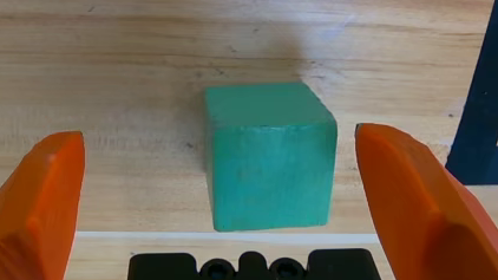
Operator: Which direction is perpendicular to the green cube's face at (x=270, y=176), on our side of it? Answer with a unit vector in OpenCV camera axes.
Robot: (0.15, 0.41, -0.90)
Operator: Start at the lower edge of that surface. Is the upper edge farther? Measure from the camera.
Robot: no
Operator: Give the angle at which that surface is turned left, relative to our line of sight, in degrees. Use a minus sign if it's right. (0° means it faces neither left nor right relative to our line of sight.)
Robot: -12
